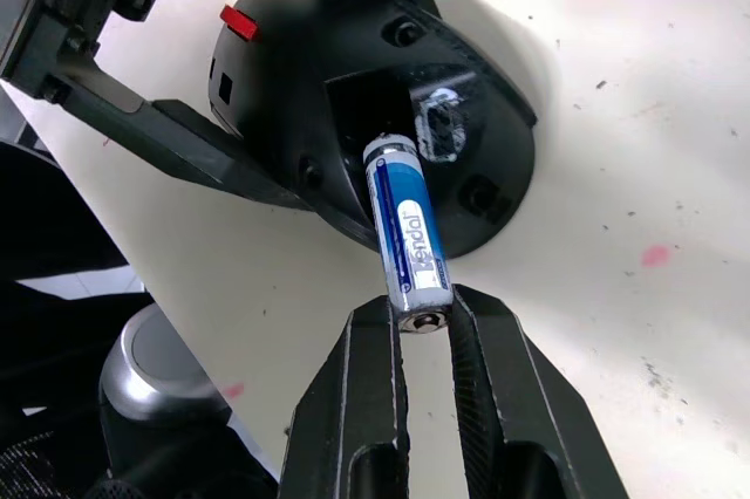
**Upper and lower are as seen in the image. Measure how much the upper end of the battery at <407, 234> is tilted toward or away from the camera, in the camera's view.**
away by 36 degrees

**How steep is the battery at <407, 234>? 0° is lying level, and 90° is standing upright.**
23 degrees

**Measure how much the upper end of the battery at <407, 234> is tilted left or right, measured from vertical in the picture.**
left by 12 degrees

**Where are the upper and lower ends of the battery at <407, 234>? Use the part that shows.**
<386, 134> and <428, 332>

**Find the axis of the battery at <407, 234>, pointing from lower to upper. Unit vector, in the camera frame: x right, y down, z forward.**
[-0.14, -0.82, 0.55]

